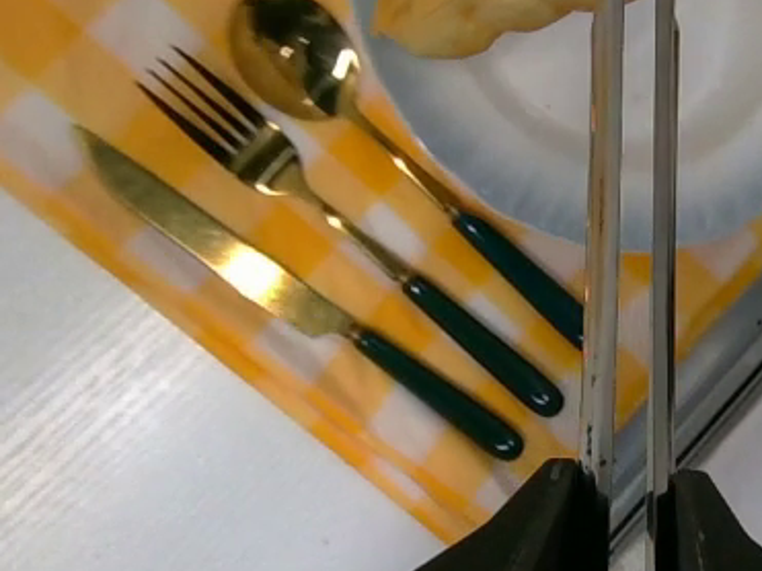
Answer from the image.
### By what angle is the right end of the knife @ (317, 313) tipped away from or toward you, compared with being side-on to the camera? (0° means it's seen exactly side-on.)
0 degrees

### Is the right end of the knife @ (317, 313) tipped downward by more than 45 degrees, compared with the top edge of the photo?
Nope

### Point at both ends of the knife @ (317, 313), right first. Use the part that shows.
(524, 448) and (59, 144)

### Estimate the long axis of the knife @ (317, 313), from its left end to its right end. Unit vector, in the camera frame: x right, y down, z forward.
x=0.81, y=0.58, z=0.04

